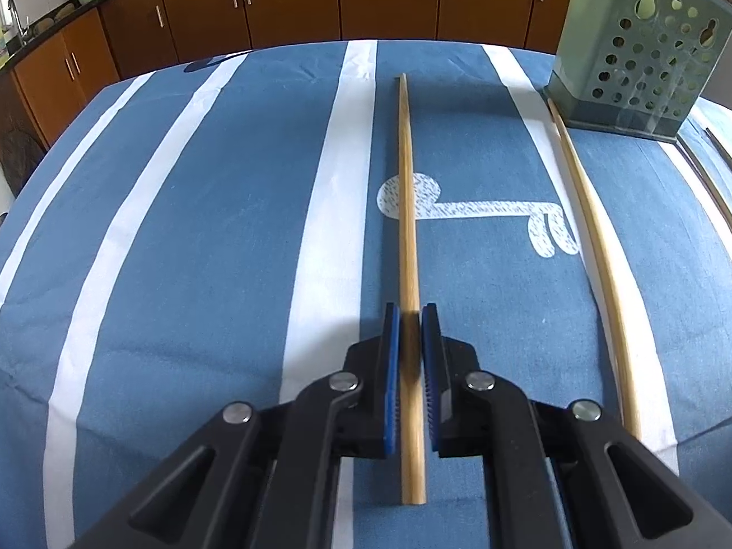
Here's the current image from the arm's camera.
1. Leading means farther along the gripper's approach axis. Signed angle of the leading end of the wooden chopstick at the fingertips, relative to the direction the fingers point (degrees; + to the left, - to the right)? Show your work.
Ends: upper column 403, row 73; lower column 414, row 504
Axis, lower to upper (right, down, forward): x=0.05, y=-0.84, z=0.53
Fingers: x=0.11, y=-0.38, z=0.92
Result: 1
